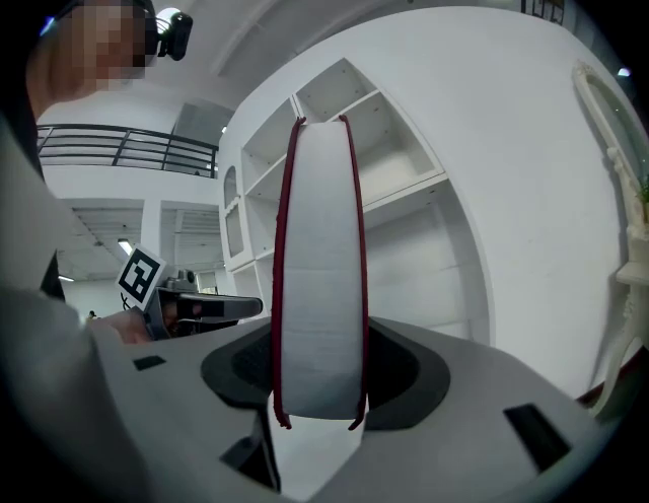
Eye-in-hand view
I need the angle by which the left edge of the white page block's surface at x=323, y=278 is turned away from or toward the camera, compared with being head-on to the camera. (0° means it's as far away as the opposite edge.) Toward the camera by 1°.
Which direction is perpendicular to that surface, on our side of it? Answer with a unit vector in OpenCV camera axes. x=0.02, y=-0.16, z=-0.99
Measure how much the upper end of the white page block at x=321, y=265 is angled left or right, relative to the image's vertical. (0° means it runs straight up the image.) Left by 1°.
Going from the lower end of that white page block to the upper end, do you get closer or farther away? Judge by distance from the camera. Farther away.
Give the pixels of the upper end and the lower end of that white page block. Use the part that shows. x=321, y=121 and x=324, y=419
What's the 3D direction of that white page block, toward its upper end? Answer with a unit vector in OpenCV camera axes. x=-0.01, y=-0.99, z=0.16
